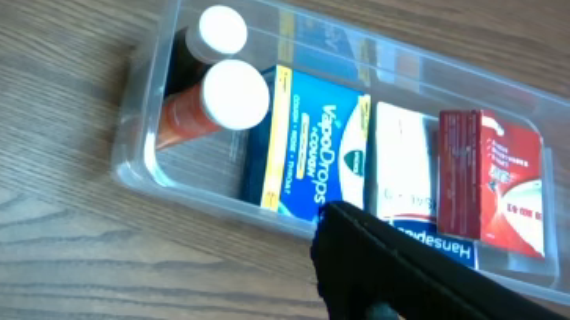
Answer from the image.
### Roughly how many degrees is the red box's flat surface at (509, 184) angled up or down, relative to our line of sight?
up by 5°

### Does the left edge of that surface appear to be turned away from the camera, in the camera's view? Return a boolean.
false

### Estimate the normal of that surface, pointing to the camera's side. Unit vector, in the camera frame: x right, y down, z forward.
[0.69, -0.03, -0.72]

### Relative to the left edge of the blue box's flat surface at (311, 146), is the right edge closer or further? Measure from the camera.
further

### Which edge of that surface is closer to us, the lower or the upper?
lower

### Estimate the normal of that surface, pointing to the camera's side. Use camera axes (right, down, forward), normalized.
[0.55, -0.12, -0.83]

